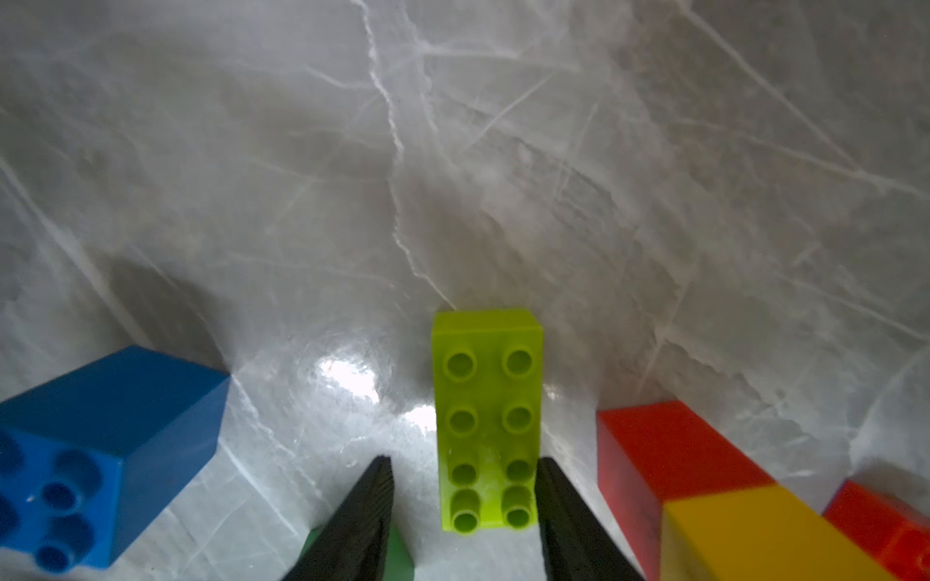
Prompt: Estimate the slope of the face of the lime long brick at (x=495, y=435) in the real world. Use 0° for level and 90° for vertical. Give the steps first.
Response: Normal (right, down, forward): x=0.07, y=0.15, z=-0.99
Up: x=0.06, y=0.23, z=-0.97
Result: 5 degrees

